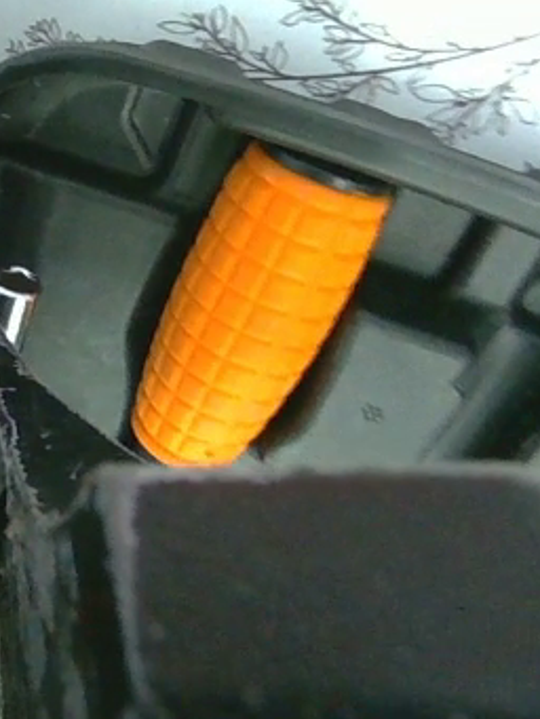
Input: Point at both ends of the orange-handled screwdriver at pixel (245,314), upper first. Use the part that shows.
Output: (316,158) and (174,468)
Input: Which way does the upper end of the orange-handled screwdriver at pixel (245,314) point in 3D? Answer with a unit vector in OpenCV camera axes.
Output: (0.39, -0.80, -0.45)
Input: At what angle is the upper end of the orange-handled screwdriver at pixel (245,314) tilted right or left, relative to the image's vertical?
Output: 25° right.
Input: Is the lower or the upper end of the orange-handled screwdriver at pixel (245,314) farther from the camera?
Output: The lower end.
